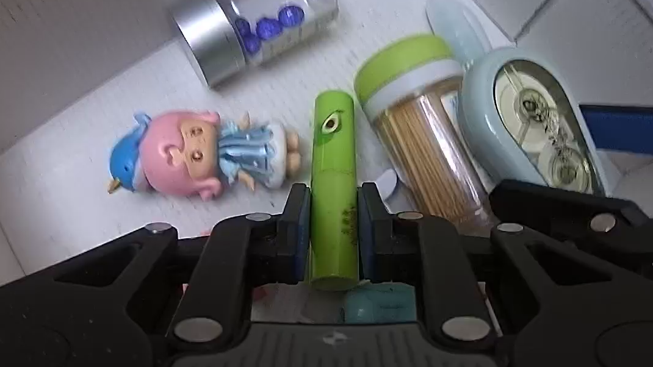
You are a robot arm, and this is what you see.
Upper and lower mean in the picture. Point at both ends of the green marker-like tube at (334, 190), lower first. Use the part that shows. (336, 290) and (331, 90)
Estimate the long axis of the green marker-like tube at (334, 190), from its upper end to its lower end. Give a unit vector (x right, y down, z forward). [0.01, 0.84, -0.54]
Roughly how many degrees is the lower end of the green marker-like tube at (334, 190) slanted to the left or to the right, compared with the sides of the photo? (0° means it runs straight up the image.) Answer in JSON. {"direction": "right", "degrees": 1}
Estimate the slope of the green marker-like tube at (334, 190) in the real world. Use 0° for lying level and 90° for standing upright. 20°
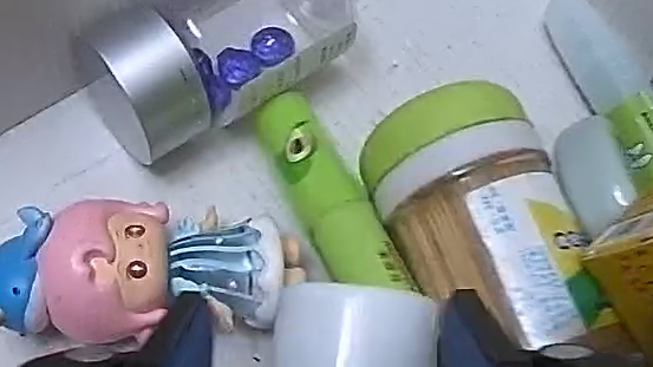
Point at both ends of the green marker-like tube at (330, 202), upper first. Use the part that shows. (270, 99) and (392, 304)
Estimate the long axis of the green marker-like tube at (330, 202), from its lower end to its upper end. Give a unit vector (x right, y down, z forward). [-0.43, -0.72, 0.54]
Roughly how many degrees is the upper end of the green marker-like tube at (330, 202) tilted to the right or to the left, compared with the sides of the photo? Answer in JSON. {"direction": "left", "degrees": 31}
